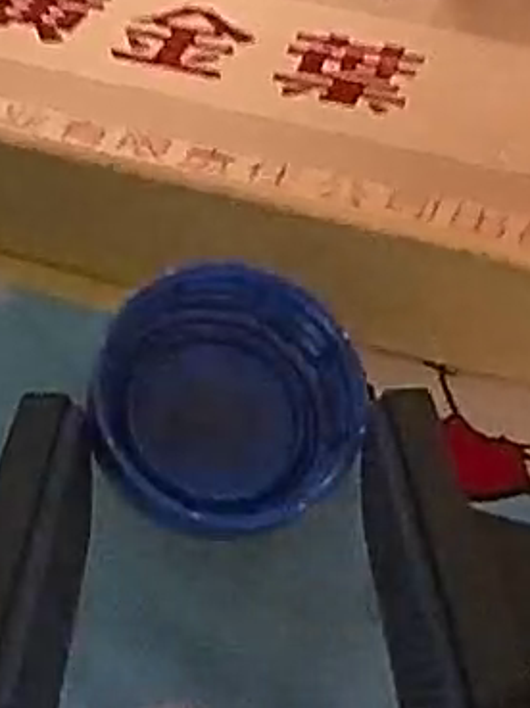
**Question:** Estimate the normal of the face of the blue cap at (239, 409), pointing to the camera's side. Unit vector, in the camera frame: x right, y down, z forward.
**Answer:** (0.08, -0.23, -0.97)

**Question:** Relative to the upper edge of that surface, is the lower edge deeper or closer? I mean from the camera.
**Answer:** closer

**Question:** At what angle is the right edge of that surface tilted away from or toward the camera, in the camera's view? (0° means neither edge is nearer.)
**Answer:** away from the camera by 3°

